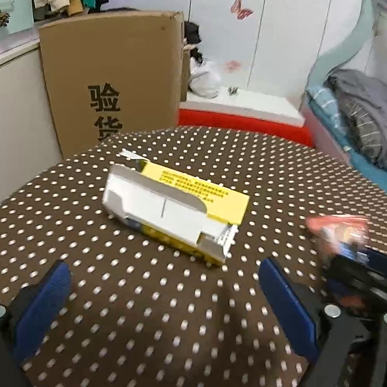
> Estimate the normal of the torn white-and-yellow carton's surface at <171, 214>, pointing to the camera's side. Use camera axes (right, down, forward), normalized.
x=-0.24, y=0.01, z=-0.97
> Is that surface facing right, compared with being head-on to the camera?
no
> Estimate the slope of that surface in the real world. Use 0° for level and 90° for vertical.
50°
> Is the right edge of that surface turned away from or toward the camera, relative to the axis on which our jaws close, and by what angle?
toward the camera by 22°
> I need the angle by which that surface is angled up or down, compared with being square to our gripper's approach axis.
up by 14°
